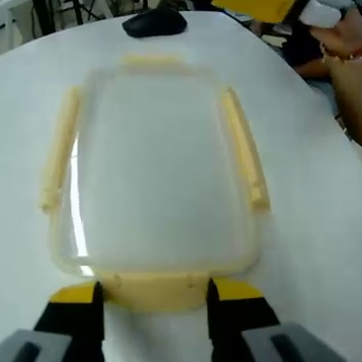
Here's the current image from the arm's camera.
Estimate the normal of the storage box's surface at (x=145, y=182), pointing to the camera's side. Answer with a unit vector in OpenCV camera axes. [0.09, -0.45, -0.89]
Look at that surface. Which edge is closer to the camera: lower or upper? Lower.
